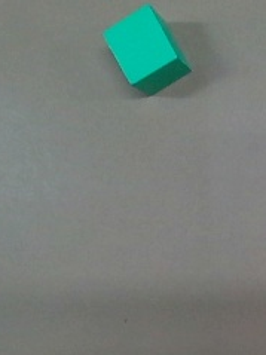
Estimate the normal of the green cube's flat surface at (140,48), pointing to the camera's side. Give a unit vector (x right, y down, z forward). x=-0.35, y=0.01, z=-0.94
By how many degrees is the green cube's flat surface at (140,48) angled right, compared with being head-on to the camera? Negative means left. -19
